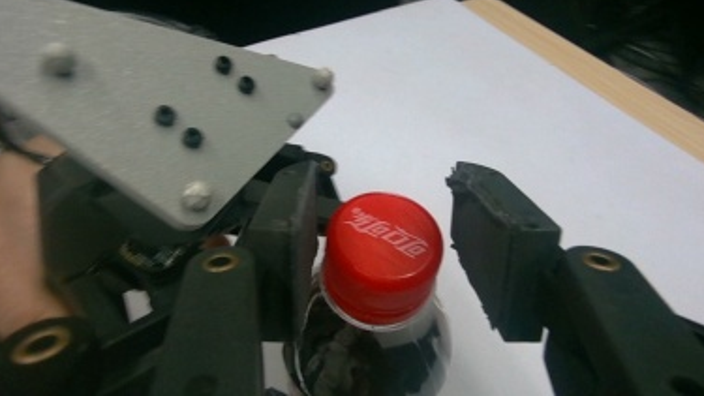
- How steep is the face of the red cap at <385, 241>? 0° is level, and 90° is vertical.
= 4°
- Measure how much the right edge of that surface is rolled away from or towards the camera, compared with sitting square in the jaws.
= 4° away from the camera
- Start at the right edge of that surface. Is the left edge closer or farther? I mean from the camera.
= Closer
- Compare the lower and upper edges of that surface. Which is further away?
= The upper edge
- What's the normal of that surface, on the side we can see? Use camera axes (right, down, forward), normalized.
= (0.08, -0.65, -0.76)
